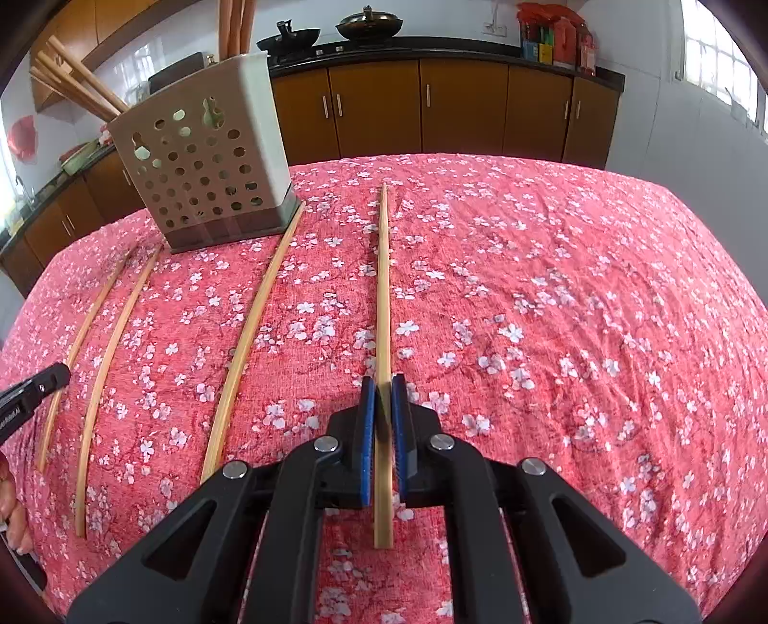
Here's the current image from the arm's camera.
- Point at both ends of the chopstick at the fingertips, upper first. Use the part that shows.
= x=383, y=183 and x=383, y=548
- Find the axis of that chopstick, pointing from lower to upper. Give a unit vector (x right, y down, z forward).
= [0.00, -0.77, 0.63]
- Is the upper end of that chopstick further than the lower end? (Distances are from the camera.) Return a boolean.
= True
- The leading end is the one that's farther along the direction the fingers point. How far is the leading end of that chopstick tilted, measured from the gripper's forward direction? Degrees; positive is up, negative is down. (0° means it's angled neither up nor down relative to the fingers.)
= 36
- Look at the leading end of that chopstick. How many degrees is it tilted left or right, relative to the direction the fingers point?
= 0 deg
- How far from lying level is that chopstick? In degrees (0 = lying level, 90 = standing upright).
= 1 deg
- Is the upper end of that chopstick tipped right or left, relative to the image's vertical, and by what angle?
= 0 deg
